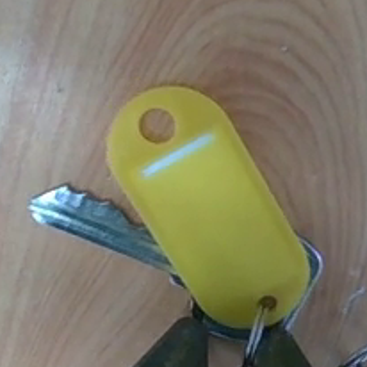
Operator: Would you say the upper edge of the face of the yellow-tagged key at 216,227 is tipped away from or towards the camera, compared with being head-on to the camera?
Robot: Towards.
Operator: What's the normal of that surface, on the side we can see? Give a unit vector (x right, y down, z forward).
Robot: [-0.03, 0.31, -0.95]
